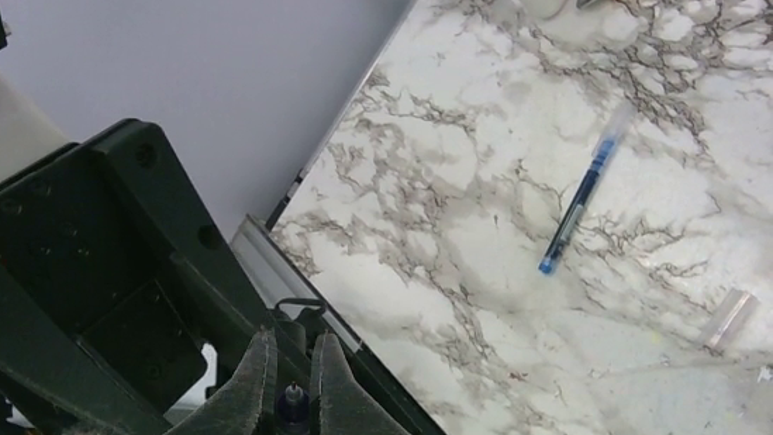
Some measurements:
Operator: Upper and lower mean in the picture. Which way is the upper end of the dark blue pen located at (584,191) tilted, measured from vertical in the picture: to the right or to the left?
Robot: to the right
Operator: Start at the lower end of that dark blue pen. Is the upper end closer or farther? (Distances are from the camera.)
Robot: farther
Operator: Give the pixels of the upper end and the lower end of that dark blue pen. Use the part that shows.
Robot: (629,102) and (543,273)
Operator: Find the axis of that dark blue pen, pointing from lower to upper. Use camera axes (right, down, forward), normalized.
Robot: [0.44, -0.89, 0.11]
